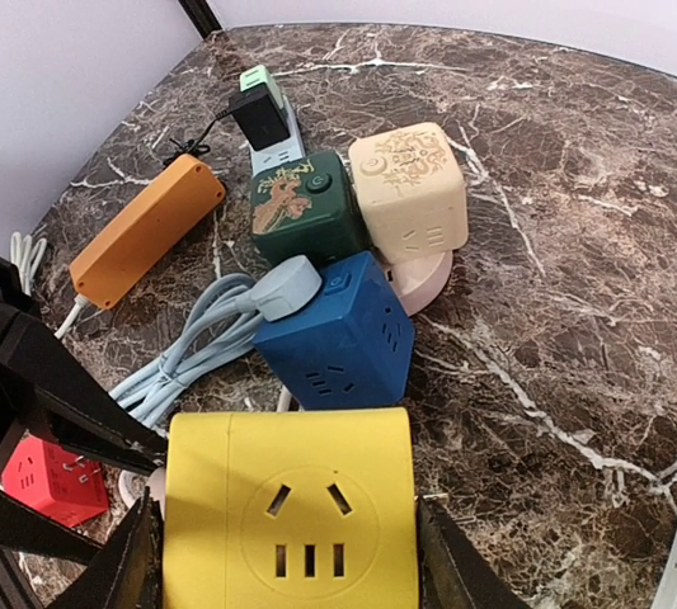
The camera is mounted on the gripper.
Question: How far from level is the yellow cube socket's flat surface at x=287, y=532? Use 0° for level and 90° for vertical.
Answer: 16°

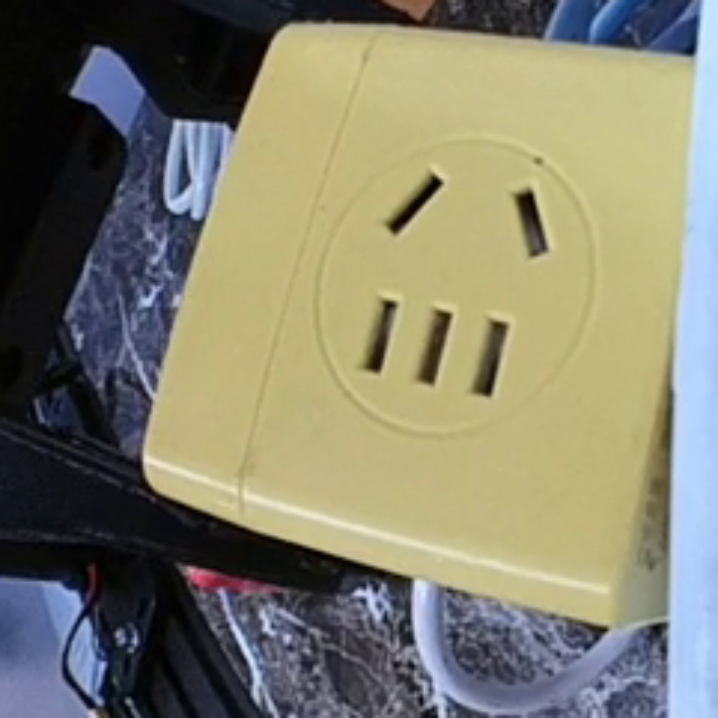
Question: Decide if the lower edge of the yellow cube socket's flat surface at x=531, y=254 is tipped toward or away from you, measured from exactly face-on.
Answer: toward

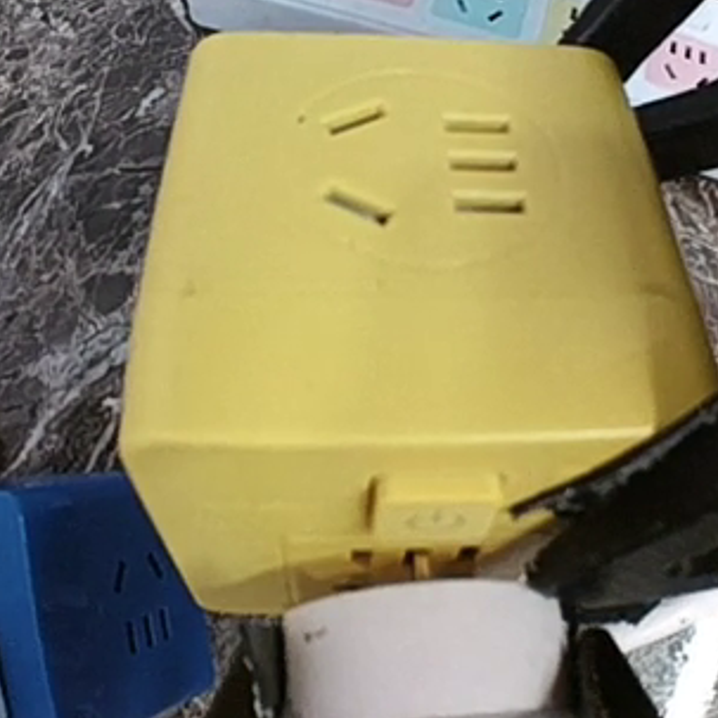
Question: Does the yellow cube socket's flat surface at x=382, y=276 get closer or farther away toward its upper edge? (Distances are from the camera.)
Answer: farther away

